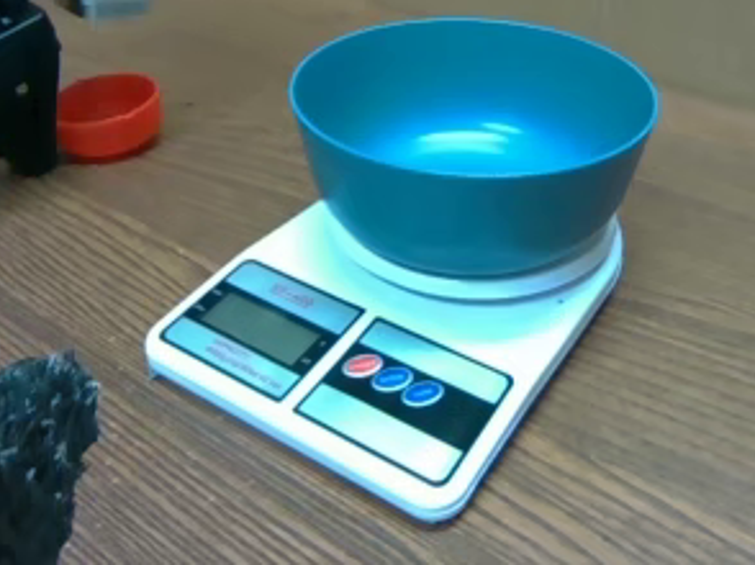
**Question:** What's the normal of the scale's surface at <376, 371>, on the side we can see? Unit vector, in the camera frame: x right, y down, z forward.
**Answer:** (-0.07, -0.73, -0.68)

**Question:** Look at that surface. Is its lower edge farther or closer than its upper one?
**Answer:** closer

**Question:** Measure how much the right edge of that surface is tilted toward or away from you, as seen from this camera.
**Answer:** toward me by 6°

